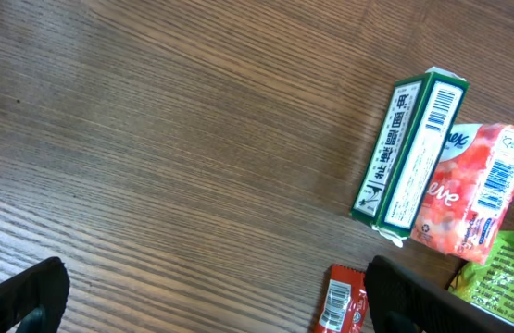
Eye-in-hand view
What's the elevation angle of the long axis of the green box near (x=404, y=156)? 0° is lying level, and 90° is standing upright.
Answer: 1°
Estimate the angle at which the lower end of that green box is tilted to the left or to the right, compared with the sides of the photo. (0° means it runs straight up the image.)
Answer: 21° left
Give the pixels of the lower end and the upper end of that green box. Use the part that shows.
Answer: (x=374, y=236) and (x=437, y=68)
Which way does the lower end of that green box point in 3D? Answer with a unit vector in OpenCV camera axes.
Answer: (-0.31, 0.95, 0.06)
